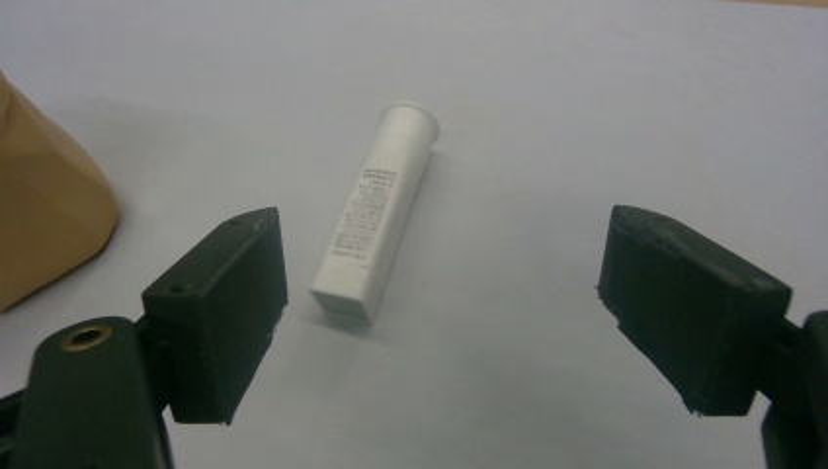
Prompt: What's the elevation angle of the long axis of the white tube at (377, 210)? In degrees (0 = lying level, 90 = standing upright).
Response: 3°

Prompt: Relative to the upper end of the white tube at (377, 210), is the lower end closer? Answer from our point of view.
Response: yes

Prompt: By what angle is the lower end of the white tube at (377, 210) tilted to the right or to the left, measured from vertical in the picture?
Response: 20° left

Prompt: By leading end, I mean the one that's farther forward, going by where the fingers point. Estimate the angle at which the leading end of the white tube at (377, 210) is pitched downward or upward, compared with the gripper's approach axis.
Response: 42° up

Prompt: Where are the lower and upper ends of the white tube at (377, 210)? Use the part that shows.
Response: (338, 316) and (416, 104)

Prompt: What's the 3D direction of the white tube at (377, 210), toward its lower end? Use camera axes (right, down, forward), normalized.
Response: (-0.25, 0.84, -0.49)

